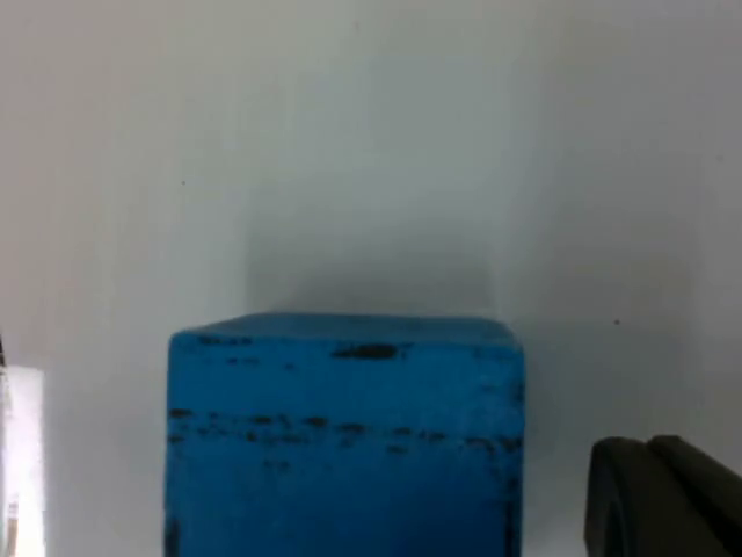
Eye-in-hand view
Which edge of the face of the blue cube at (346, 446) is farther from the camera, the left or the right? Left
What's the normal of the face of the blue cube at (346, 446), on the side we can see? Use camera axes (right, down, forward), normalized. (-0.12, -0.05, -0.99)
